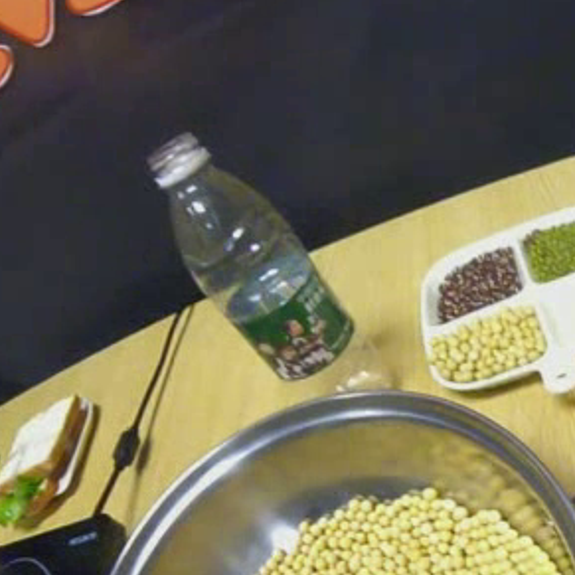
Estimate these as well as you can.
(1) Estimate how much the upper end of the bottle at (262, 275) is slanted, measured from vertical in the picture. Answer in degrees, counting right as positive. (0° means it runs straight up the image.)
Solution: -39
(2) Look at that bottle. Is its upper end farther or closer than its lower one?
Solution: Closer
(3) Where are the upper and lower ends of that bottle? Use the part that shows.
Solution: (163, 145) and (372, 401)
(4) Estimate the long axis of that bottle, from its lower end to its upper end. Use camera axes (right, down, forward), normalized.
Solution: x=-0.59, y=-0.76, z=-0.27
